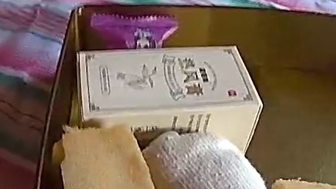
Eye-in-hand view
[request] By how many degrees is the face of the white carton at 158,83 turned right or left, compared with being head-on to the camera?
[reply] 8° right
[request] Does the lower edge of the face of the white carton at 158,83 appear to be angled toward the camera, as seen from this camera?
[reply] yep
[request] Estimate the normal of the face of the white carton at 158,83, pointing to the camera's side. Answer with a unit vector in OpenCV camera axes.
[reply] x=0.11, y=-0.70, z=-0.71
